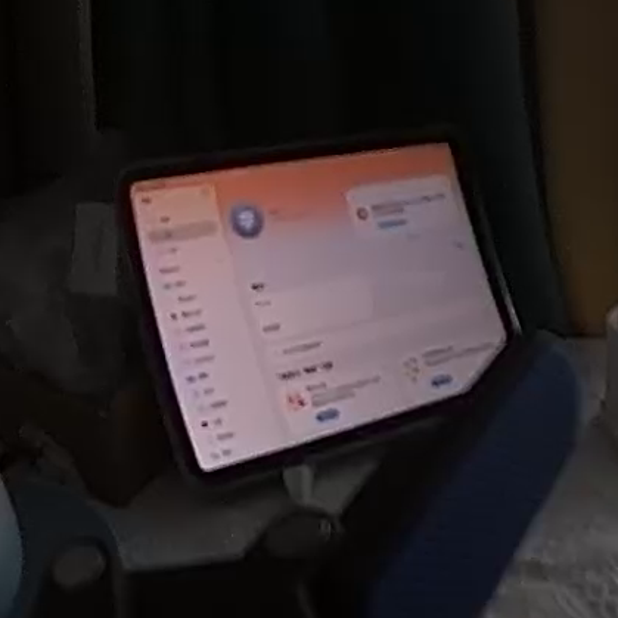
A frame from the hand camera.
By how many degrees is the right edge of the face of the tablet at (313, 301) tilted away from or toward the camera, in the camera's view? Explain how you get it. Normal (right, down, forward): x=0.29, y=-0.16, z=-0.94
Result: Away from the camera by 17°.
